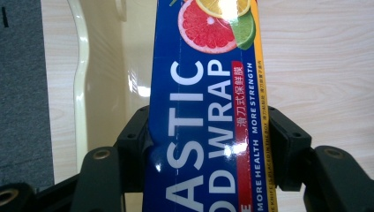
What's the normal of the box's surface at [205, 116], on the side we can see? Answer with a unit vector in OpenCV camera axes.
(0.00, -0.26, -0.97)
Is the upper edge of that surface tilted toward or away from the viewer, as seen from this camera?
Away from the viewer
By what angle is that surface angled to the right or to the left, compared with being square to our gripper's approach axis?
0°
